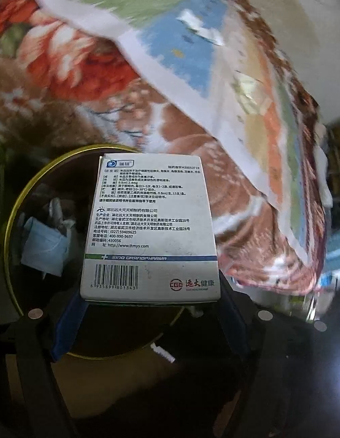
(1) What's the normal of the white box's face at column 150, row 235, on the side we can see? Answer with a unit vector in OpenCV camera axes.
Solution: x=0.11, y=-0.49, z=-0.86
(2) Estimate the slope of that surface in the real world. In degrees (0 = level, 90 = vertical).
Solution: 43°
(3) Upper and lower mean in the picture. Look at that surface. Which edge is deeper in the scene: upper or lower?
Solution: upper
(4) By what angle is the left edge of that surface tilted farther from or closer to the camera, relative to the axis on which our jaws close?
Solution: 1° closer
